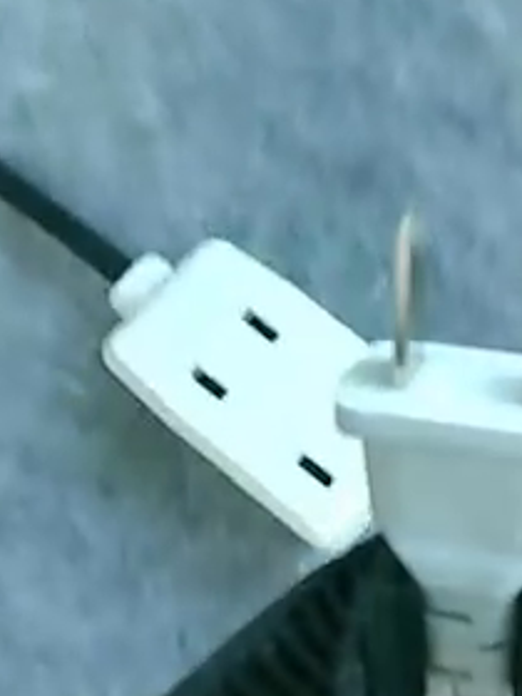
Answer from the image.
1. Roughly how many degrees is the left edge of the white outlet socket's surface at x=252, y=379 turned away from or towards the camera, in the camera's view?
5° away from the camera
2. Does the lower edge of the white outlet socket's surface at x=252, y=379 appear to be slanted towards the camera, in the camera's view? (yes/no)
Yes
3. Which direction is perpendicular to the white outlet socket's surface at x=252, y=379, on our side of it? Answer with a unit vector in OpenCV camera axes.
(-0.07, -0.35, -0.94)
